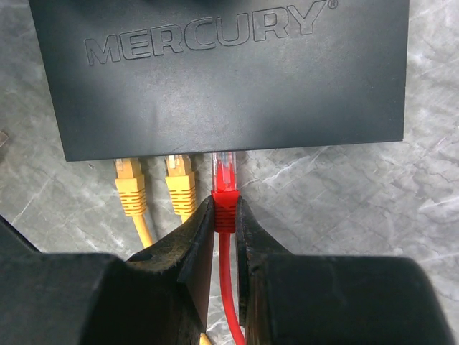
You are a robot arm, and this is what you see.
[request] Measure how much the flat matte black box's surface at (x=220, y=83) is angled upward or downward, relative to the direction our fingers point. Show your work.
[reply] Normal (right, down, forward): (-0.20, 0.25, -0.95)
Fingers: (0.02, -0.77, 0.64)
Result: Up by 36 degrees
